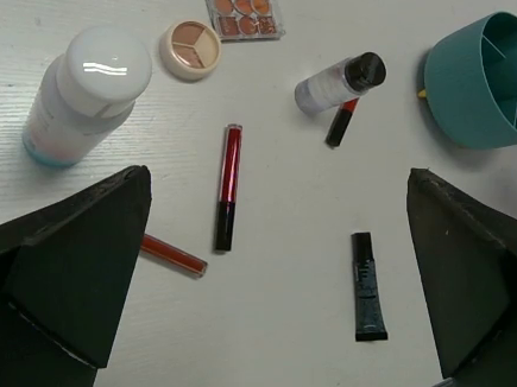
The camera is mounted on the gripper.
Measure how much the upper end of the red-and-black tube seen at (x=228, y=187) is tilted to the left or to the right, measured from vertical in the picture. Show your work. Ends: upper (x=234, y=124); lower (x=222, y=251)
Result: to the right by 6°
